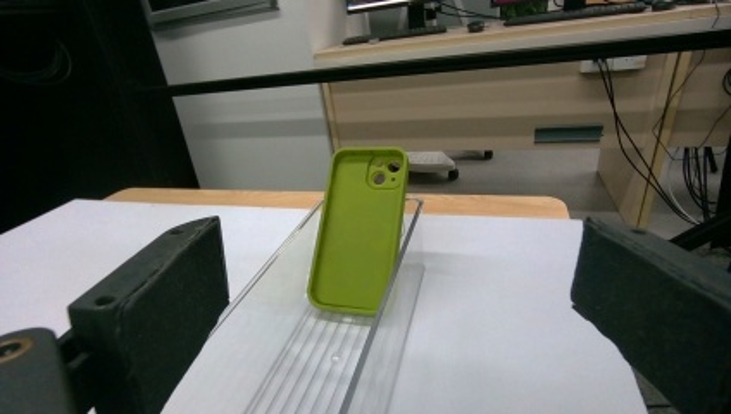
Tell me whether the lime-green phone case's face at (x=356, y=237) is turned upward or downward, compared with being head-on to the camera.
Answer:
upward
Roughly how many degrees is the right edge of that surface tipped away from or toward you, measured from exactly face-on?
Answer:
toward me by 18°
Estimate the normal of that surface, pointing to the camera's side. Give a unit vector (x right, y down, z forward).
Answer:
(-0.27, -0.36, -0.89)
